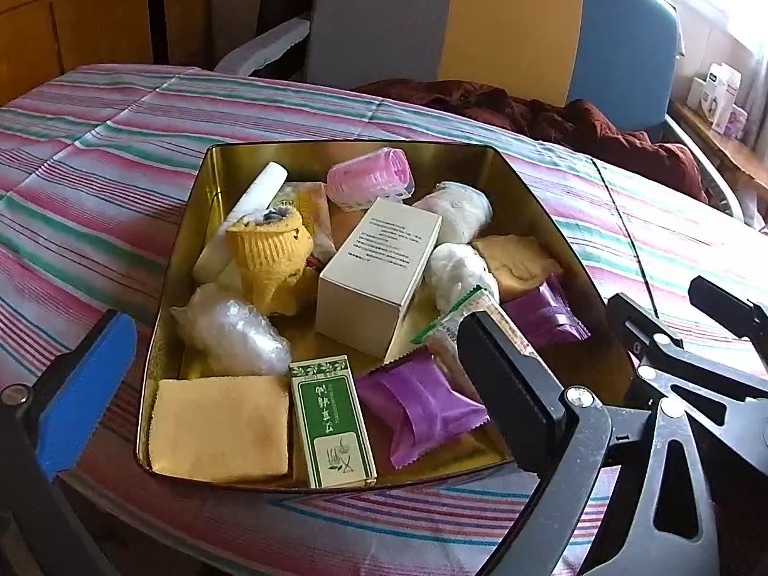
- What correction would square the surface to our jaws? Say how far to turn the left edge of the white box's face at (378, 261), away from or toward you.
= Turn it toward me by 1 degree.
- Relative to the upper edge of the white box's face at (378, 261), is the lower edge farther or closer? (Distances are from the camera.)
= Closer.
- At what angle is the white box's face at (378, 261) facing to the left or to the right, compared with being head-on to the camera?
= To the right by 11 degrees.
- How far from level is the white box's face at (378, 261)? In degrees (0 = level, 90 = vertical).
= 4 degrees.
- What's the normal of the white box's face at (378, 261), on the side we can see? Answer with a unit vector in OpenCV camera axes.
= x=0.15, y=-0.69, z=-0.71
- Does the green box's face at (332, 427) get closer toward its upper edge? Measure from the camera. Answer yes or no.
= No.
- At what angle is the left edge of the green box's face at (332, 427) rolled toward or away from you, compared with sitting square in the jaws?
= Away from me by 1 degree.
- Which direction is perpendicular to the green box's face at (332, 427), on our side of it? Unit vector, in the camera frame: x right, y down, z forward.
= x=0.16, y=-0.63, z=-0.76
